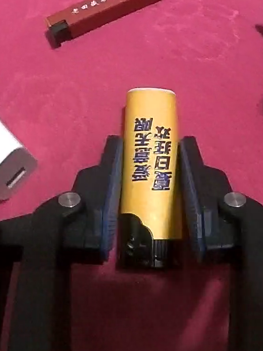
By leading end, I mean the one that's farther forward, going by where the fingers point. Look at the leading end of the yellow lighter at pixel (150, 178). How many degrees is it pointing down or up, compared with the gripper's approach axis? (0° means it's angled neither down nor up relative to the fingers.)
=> up by 44 degrees
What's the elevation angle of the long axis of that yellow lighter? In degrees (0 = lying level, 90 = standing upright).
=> 5 degrees
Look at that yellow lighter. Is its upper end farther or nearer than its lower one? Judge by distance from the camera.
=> farther
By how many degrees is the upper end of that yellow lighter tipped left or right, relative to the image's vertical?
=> left by 1 degree
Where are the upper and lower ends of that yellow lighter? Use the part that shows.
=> (149, 87) and (151, 268)
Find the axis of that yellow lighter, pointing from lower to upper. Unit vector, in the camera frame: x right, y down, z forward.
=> x=0.01, y=-0.98, z=0.20
